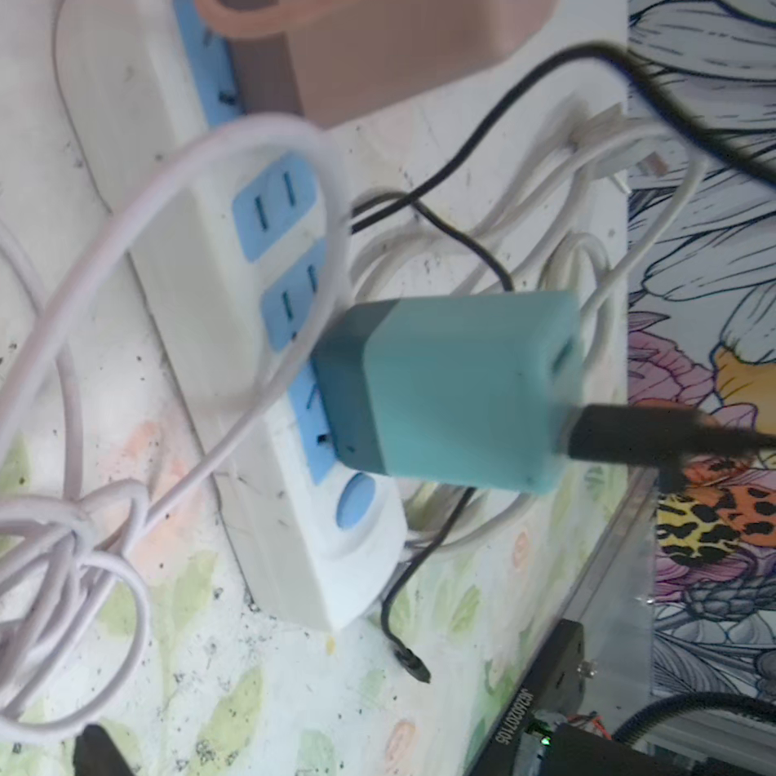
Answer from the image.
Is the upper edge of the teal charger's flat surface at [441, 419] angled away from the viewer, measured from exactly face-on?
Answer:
no
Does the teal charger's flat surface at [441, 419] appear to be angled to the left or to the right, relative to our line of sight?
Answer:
to the left
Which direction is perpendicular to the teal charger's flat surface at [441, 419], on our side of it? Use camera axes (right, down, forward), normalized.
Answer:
[-0.34, 0.56, -0.75]
